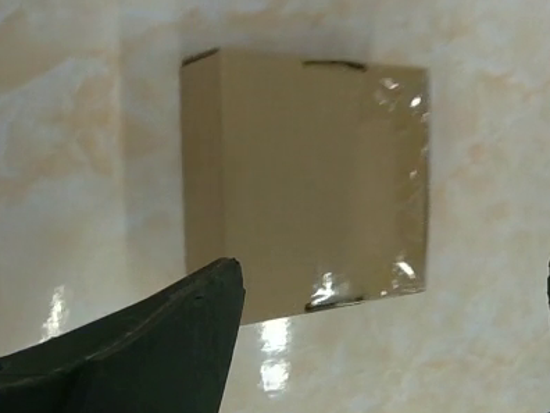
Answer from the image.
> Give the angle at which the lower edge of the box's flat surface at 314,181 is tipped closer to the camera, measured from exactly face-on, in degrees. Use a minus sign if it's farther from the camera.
-4
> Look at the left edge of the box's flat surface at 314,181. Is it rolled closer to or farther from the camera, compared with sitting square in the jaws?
closer
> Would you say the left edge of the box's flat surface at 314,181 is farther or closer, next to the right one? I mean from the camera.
closer
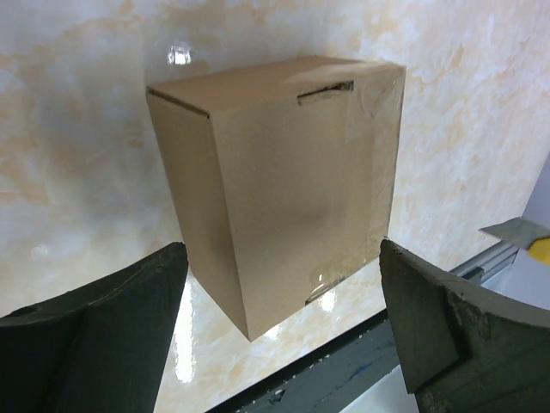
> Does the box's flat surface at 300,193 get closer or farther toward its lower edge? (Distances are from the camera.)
farther
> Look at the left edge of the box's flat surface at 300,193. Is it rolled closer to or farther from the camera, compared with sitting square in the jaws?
closer
